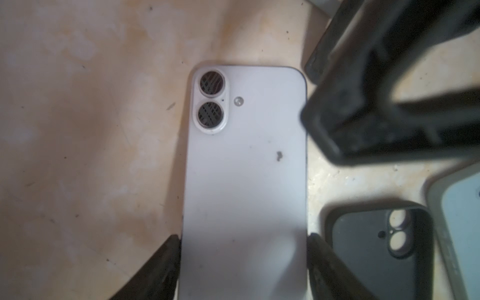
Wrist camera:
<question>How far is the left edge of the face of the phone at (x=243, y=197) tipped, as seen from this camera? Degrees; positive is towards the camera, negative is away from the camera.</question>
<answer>1</answer>
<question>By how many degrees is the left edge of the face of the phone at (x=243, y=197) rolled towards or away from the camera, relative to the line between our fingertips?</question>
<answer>0°</answer>
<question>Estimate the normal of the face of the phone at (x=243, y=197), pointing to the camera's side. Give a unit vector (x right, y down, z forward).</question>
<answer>x=0.00, y=-0.08, z=-1.00</answer>
